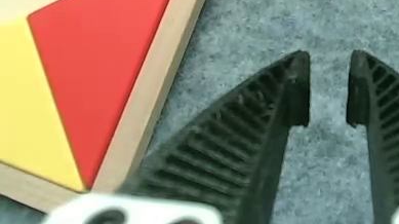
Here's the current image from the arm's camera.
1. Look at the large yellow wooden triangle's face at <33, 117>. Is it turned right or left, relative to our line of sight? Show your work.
Normal (right, down, forward): x=-0.32, y=0.03, z=-0.95
Result: Left
